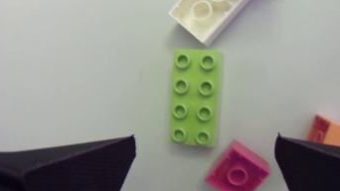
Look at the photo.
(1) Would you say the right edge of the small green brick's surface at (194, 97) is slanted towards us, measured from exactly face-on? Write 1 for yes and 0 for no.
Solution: 1
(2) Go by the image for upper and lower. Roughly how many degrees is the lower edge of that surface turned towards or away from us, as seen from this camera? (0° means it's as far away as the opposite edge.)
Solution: away by 4 degrees
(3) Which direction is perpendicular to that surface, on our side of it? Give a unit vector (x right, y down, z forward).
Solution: [-0.31, 0.06, -0.95]
